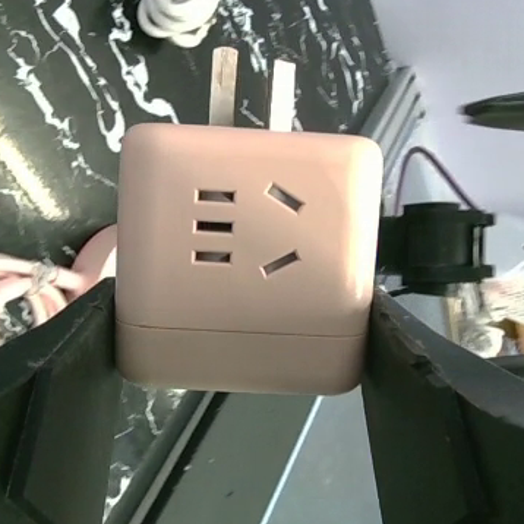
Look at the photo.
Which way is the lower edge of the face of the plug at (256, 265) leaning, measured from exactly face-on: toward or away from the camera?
Away.
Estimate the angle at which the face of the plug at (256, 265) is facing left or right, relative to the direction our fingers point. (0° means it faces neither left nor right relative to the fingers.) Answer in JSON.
{"direction": "none", "degrees": 0}
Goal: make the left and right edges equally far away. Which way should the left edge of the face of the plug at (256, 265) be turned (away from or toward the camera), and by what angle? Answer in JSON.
{"turn": "away", "degrees": 1}
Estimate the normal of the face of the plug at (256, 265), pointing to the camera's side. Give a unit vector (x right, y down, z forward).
[0.02, 0.16, -0.99]
